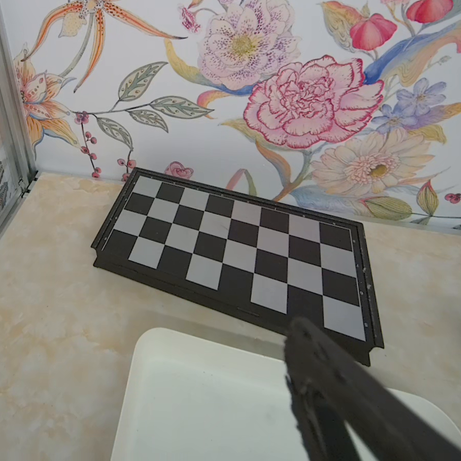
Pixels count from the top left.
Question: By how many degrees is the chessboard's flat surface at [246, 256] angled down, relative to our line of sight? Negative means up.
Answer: -39

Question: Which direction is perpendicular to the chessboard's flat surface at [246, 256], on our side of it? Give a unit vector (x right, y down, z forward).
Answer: (0.16, -0.66, -0.74)

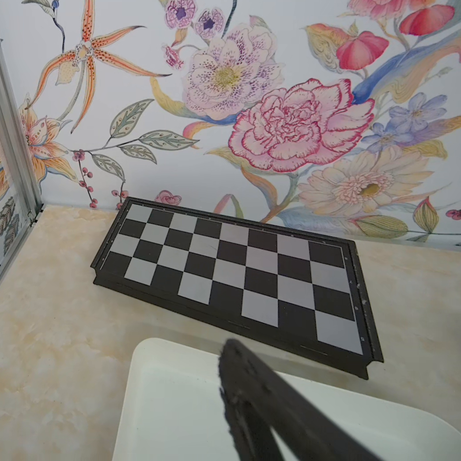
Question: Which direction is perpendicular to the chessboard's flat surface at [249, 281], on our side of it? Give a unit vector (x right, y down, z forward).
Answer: (0.16, -0.71, -0.68)

